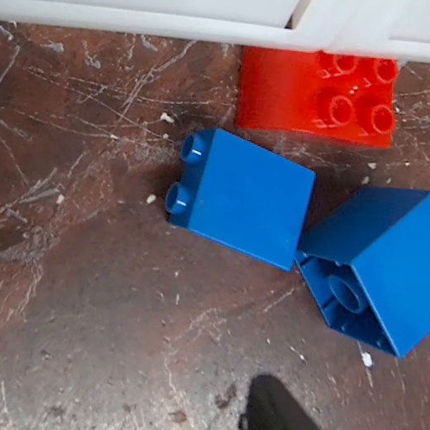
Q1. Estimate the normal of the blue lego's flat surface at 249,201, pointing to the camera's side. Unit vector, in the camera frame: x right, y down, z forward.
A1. [0.46, 0.07, -0.88]

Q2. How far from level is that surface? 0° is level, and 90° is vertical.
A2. 1°

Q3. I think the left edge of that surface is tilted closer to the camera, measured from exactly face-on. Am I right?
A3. yes

